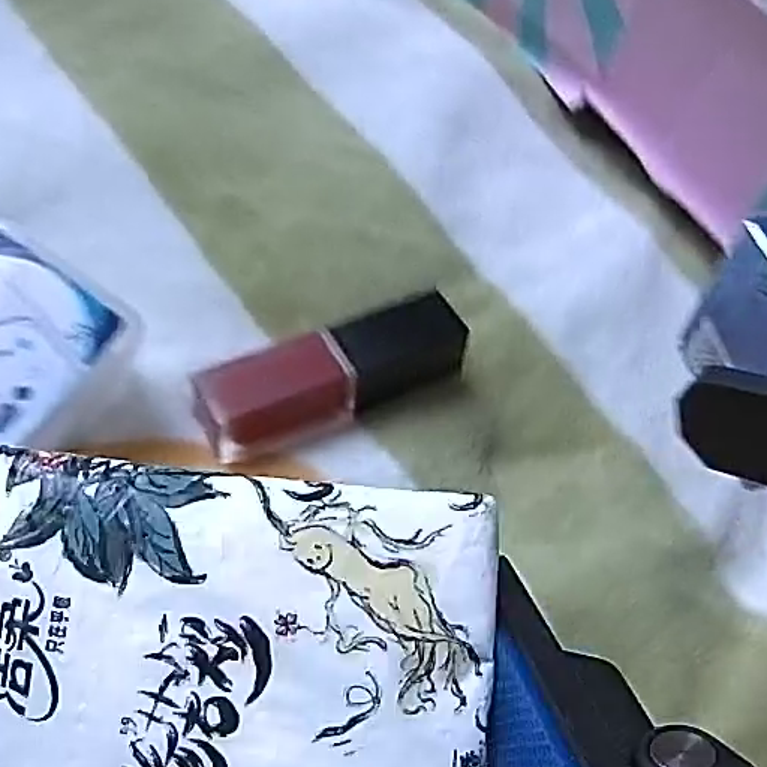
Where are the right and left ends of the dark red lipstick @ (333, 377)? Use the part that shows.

(467, 326) and (199, 427)

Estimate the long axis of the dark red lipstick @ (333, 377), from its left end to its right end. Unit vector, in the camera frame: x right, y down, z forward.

(0.87, -0.34, 0.36)

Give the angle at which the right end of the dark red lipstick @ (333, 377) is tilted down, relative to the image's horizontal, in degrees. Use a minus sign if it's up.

-21

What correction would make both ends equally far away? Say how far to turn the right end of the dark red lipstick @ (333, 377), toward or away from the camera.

turn it 19 degrees toward the camera

